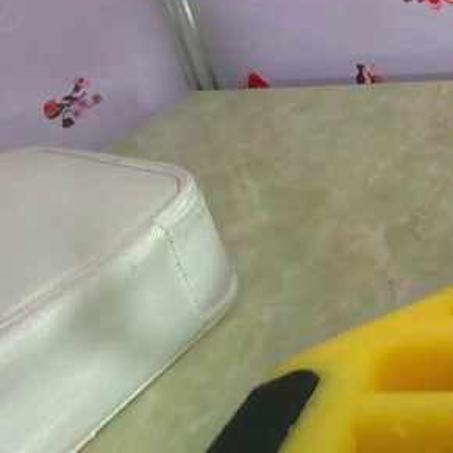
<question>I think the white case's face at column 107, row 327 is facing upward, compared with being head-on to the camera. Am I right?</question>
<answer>no</answer>
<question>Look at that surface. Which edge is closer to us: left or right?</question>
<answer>left</answer>
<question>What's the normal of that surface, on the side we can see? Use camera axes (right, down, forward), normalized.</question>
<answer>[0.64, 0.17, -0.75]</answer>
